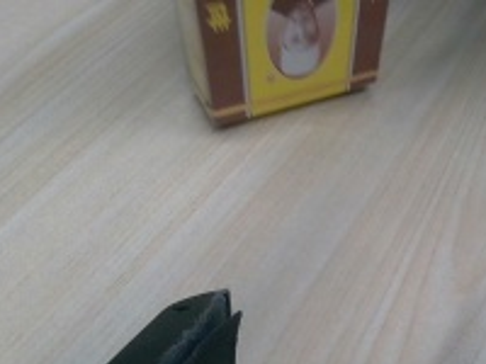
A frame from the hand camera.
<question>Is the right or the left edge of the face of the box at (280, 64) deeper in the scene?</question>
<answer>right</answer>
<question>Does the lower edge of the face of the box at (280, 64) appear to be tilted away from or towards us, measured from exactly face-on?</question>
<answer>away</answer>
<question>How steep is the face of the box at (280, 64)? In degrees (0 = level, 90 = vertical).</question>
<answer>82°</answer>
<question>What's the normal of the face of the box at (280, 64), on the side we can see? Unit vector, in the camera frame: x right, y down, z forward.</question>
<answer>[0.36, 0.62, -0.70]</answer>
